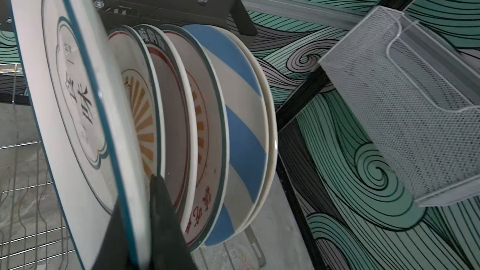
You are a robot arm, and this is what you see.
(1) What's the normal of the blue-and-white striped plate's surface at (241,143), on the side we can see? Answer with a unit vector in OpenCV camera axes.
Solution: [-0.48, 0.05, -0.88]
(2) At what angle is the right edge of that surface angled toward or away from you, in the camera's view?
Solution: 28° toward.
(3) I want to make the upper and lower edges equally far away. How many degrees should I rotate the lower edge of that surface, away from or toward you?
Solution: Turn it 5° toward me.
